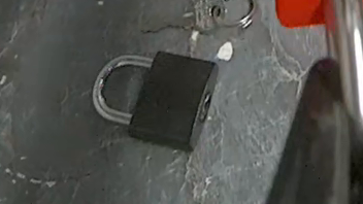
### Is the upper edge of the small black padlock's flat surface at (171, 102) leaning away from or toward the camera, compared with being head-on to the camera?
Away from the camera.

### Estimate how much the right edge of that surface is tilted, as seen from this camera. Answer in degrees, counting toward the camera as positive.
16

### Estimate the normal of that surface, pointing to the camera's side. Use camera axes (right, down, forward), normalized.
(-0.25, -0.36, -0.90)

